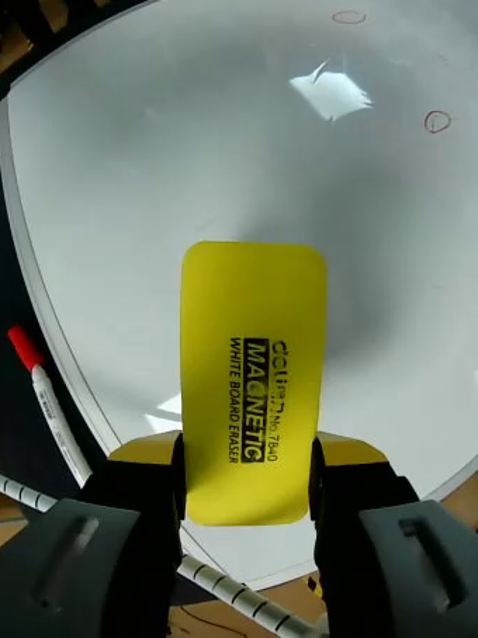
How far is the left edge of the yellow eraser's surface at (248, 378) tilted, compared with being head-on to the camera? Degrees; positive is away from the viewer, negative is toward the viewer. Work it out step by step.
Normal (right, down, forward): [0.05, -0.01, -1.00]
Result: -5

